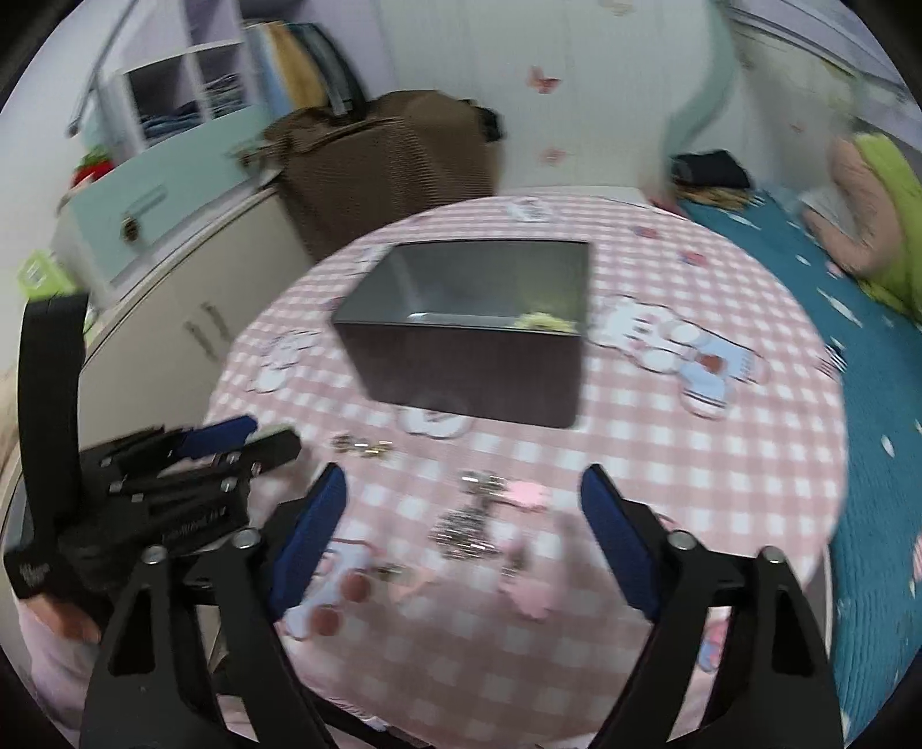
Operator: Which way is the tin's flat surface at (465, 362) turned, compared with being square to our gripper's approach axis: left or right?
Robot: left
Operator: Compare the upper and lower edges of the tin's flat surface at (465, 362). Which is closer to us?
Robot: the upper edge
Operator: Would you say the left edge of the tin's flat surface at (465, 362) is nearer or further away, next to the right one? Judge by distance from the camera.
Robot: further away
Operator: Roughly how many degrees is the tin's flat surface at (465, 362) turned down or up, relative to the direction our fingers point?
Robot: down by 35°
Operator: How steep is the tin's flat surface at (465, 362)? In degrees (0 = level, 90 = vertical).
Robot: 90°
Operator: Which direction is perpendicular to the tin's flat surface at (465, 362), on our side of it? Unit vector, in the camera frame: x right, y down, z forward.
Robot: (-0.32, 0.72, -0.62)
